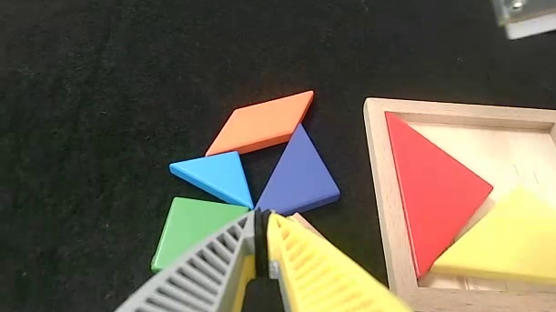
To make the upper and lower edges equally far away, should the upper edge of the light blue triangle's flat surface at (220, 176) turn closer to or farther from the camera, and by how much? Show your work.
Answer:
Normal (right, down, forward): (0.05, -0.56, -0.83)
Result: Turn it 31 degrees closer to the camera
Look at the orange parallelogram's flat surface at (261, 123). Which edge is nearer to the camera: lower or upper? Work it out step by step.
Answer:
Normal (right, down, forward): (0.04, -0.62, -0.78)
Result: Lower
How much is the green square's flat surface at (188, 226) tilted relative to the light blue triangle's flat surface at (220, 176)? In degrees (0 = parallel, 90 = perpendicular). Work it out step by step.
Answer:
Normal (right, down, forward): (0.07, -0.58, -0.81)
Other normal: (0.05, -0.56, -0.83)
Result: 2 degrees
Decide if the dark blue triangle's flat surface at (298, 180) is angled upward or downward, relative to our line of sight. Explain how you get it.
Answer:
Normal (right, down, forward): (0.08, -0.56, -0.83)
Result: Up
